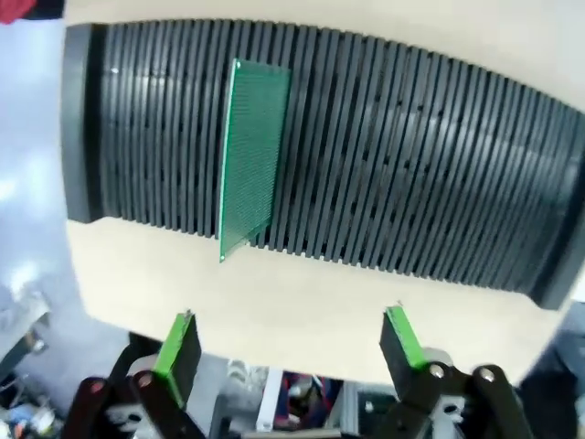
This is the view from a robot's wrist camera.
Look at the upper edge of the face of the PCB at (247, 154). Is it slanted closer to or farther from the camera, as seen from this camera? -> closer to the camera
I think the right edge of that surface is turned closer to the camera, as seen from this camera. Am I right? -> no
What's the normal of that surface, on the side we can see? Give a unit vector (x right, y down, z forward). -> (0.92, 0.27, -0.28)
